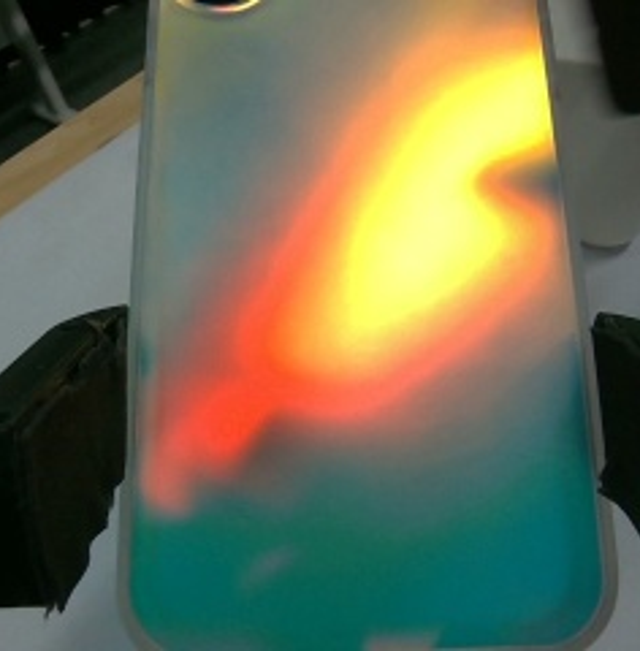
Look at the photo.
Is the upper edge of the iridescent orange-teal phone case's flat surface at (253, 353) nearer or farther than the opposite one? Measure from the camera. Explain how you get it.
Normal (right, down, forward): [0.06, -0.19, -0.98]
Result: farther

